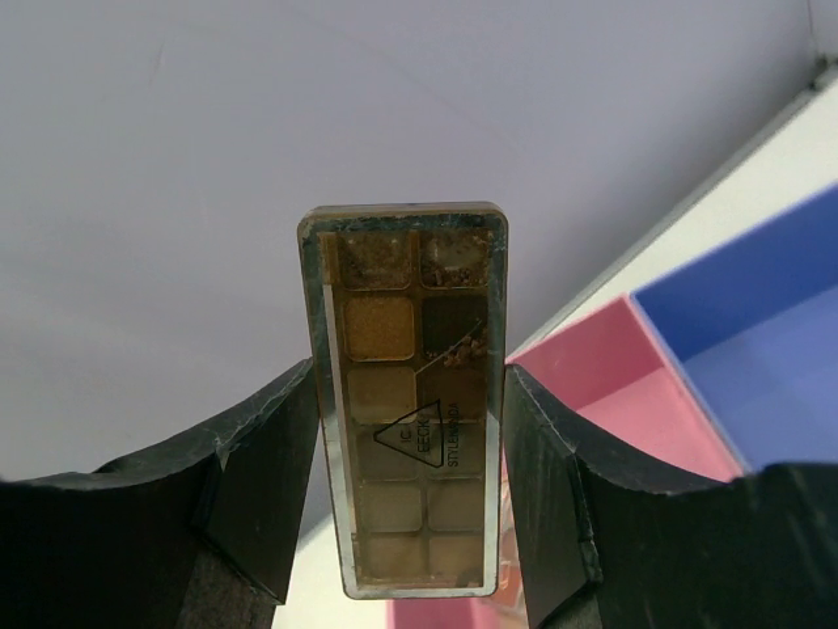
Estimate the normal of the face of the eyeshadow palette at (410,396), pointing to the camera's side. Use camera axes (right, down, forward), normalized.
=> [-0.01, 0.34, -0.94]
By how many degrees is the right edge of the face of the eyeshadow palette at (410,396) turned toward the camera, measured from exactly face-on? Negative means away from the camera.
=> 1
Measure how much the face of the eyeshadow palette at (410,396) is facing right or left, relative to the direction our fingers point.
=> right by 1°
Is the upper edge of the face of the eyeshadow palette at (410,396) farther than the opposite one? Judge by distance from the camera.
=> no
